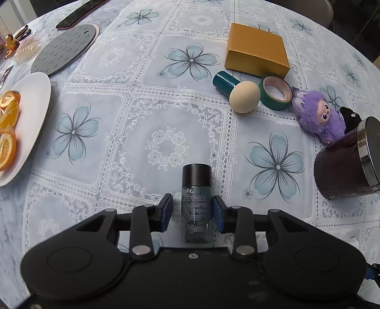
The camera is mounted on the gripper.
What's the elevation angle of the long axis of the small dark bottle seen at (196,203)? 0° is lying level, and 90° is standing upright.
2°

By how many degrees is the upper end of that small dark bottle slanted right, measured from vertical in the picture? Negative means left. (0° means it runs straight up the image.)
2

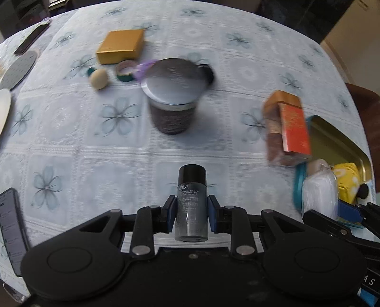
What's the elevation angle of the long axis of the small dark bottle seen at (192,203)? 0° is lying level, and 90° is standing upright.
14°

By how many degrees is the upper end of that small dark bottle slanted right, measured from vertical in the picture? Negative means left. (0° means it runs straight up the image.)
0

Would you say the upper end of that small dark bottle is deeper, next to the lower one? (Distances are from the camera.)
yes

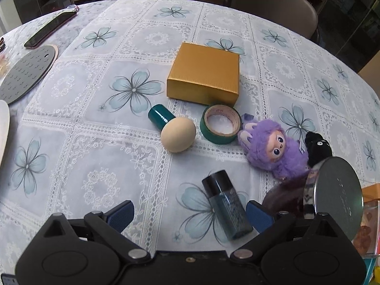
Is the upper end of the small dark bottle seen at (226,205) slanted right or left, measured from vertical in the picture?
left

